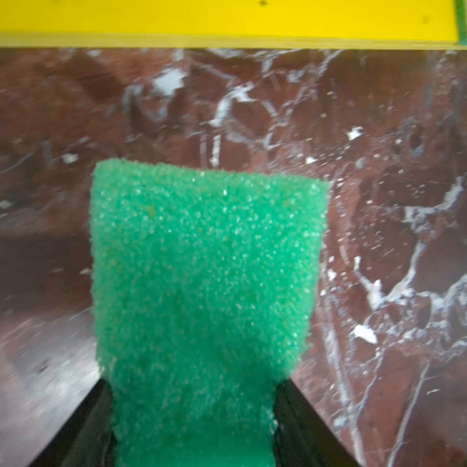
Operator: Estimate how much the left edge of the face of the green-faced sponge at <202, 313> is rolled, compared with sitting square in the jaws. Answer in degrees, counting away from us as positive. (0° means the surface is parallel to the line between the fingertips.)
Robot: -2
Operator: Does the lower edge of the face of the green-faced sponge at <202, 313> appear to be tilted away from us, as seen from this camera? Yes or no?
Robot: yes
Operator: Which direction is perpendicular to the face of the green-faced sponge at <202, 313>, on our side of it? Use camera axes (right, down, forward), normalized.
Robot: x=0.19, y=0.15, z=-0.97
